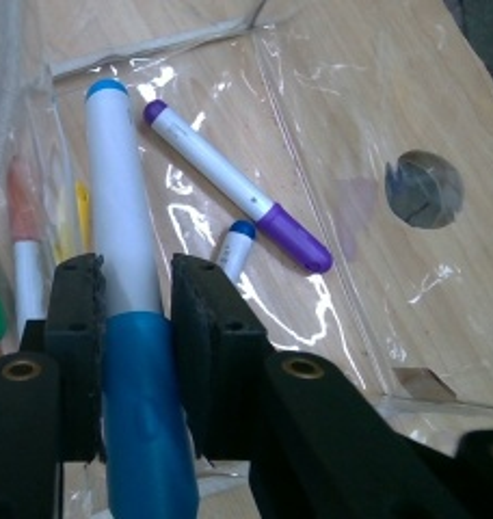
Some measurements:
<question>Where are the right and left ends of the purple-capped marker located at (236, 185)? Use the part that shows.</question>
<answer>(328, 269) and (147, 105)</answer>
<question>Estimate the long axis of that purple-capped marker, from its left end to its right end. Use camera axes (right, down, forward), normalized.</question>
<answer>(0.71, 0.68, 0.17)</answer>
